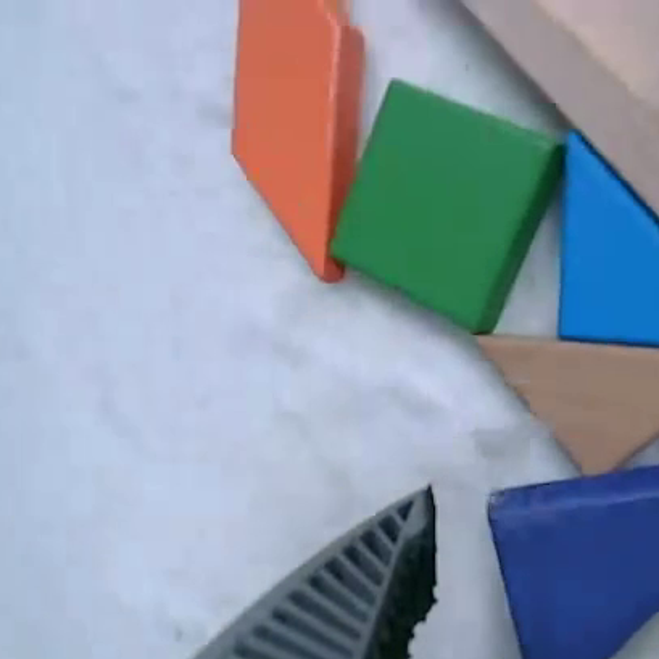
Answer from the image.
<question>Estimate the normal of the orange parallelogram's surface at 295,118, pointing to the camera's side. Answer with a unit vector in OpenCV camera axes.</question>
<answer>x=-0.66, y=0.09, z=-0.75</answer>
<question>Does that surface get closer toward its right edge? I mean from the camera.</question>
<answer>Yes</answer>
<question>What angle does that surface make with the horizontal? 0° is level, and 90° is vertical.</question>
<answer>9 degrees</answer>
